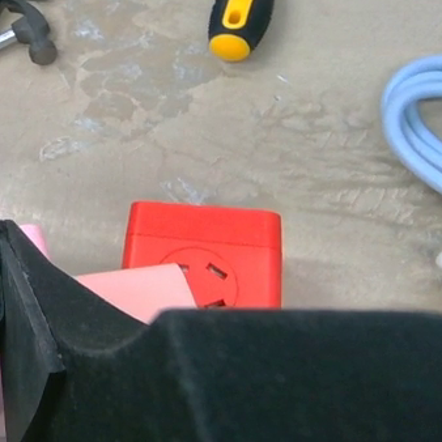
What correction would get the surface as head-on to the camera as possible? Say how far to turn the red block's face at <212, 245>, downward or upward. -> turn it down by 19 degrees
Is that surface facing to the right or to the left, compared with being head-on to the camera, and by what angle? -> left by 3 degrees
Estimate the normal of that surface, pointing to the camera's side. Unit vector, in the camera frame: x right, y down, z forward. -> [-0.04, -0.36, -0.93]
